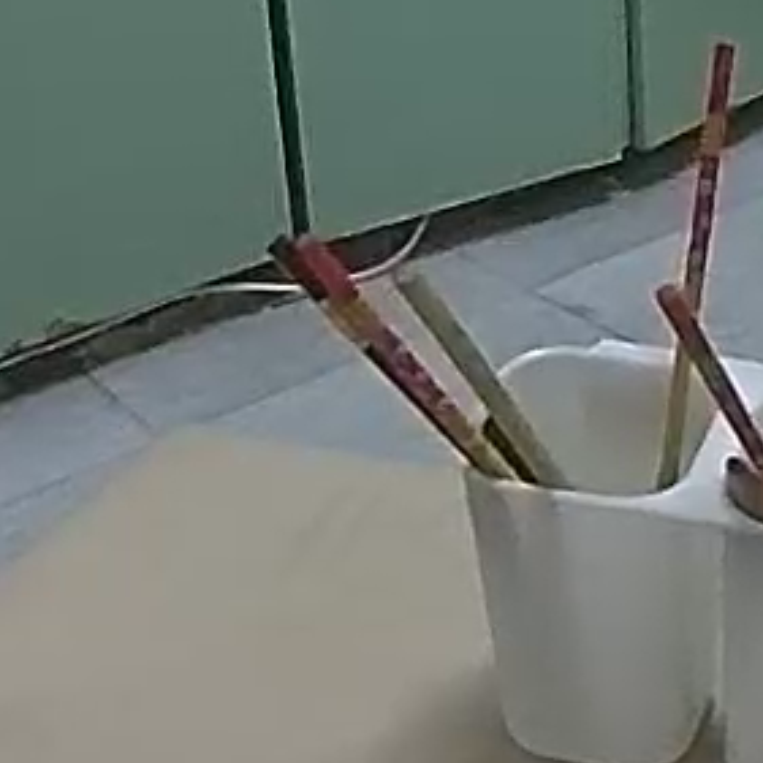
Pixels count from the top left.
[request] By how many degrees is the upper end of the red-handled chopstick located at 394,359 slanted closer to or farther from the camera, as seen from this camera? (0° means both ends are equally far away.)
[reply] closer to the camera by 36 degrees
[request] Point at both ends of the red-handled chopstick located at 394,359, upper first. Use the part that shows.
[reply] 286,236 and 503,481
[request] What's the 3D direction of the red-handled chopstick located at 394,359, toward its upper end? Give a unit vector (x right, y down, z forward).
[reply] x=-0.55, y=-0.60, z=-0.58
